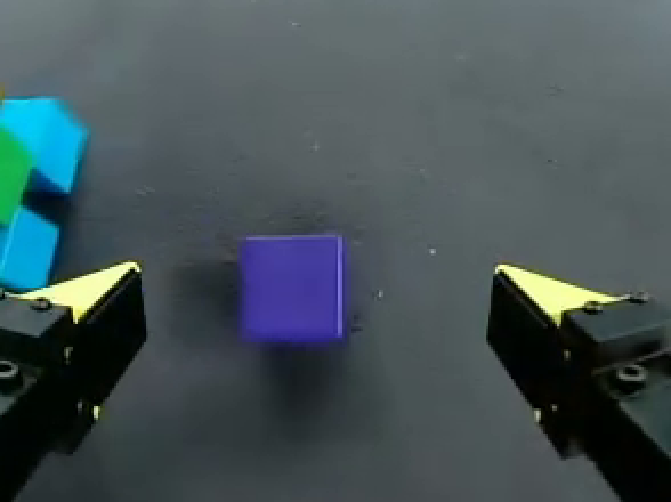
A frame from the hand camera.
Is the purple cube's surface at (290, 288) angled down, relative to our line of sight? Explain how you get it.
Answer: Normal (right, down, forward): x=-0.07, y=-0.24, z=-0.97
Result: no
